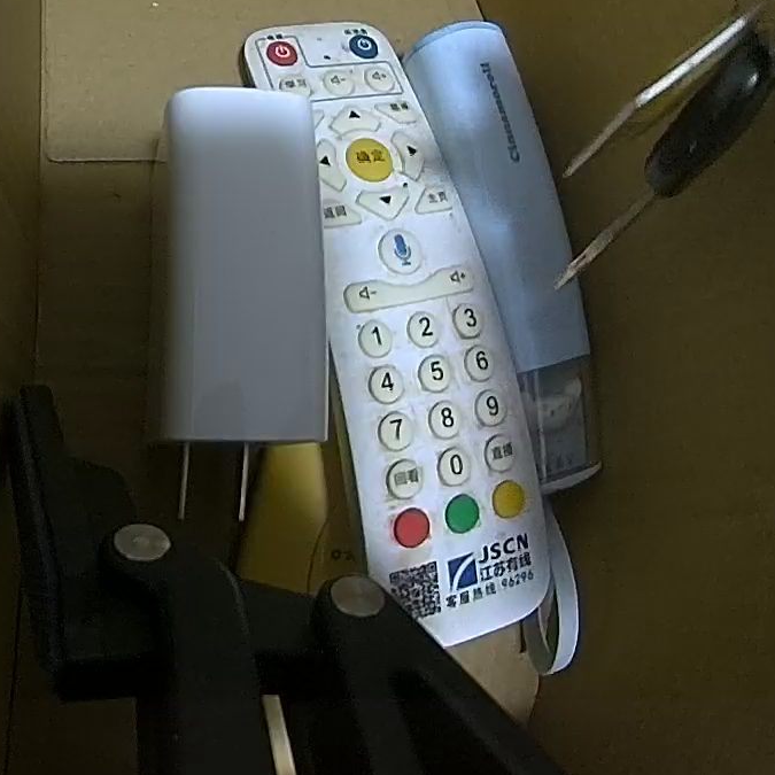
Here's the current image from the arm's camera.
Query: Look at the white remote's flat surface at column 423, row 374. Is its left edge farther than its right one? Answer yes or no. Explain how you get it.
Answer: Normal (right, down, forward): x=0.32, y=-0.27, z=-0.91
Result: no
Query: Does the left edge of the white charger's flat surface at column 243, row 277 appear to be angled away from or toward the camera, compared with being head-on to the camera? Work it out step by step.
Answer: Normal (right, down, forward): x=0.42, y=-0.08, z=-0.91
Result: toward the camera
